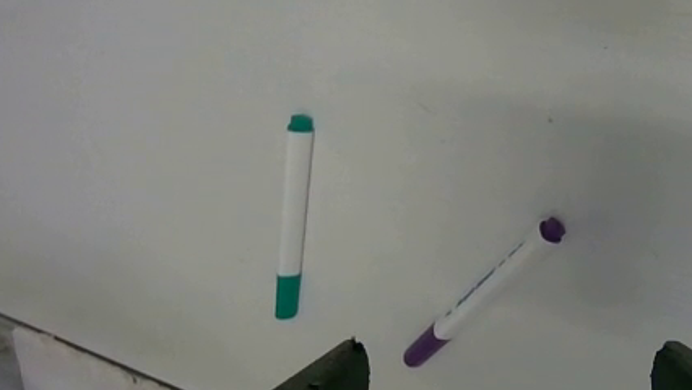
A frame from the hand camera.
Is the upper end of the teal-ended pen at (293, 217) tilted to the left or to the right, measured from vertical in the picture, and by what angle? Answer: 4 degrees to the right
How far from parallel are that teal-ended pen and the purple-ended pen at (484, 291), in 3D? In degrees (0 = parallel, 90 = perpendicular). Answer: 32 degrees
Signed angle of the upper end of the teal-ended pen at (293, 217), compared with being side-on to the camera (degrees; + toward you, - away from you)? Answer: 23
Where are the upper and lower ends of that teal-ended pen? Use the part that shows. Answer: (301, 114) and (286, 319)
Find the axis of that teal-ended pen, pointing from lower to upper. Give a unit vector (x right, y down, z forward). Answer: x=0.11, y=-0.93, z=-0.34
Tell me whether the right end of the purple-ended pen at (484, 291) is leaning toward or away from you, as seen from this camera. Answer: toward me
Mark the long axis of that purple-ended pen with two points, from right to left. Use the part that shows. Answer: (560, 221) and (405, 363)
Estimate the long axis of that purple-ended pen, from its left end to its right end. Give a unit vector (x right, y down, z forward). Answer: x=0.53, y=-0.66, z=-0.54
